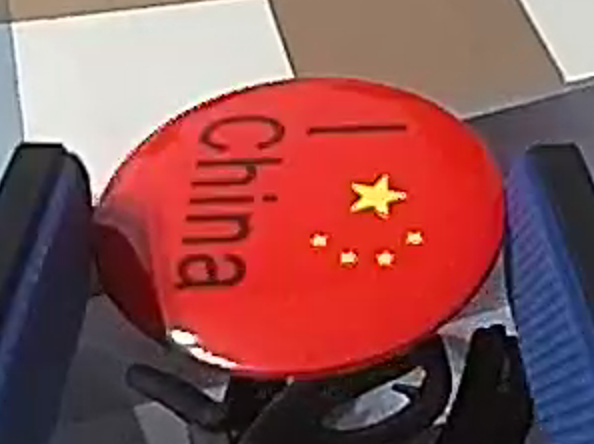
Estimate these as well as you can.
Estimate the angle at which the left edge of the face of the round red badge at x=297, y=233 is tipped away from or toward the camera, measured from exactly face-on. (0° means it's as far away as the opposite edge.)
6 degrees away
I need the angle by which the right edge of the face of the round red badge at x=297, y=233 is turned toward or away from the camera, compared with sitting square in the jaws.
6 degrees toward
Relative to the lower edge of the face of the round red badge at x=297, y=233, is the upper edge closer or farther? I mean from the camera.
Farther
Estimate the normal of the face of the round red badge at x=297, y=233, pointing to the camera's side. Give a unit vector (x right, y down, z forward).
(-0.09, -0.59, -0.80)
